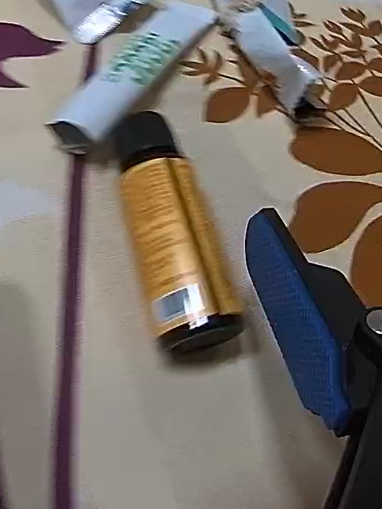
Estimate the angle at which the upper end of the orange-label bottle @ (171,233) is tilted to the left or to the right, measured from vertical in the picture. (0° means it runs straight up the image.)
15 deg left
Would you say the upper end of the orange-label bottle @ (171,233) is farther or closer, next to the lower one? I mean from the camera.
farther
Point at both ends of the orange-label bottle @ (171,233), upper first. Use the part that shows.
(138,112) and (202,353)
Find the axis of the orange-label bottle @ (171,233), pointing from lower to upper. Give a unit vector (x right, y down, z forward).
x=-0.25, y=-0.89, z=0.38
